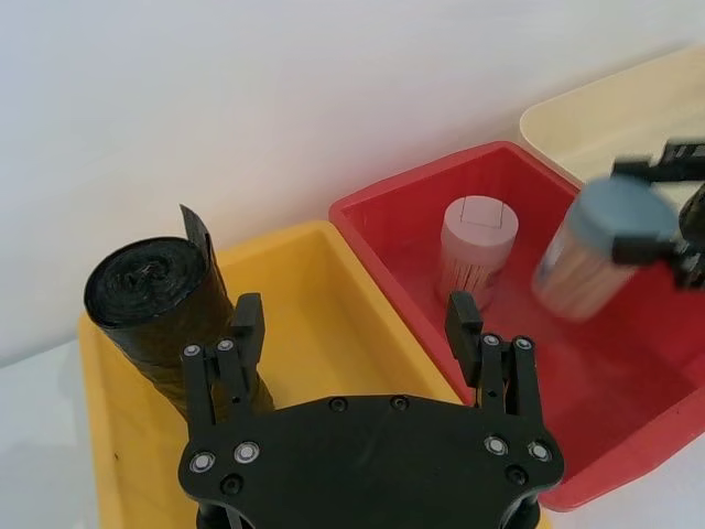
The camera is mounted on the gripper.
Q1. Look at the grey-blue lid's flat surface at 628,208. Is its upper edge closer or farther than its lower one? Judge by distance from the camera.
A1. farther

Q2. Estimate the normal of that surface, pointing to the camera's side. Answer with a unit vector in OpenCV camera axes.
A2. [-0.10, -0.66, -0.75]

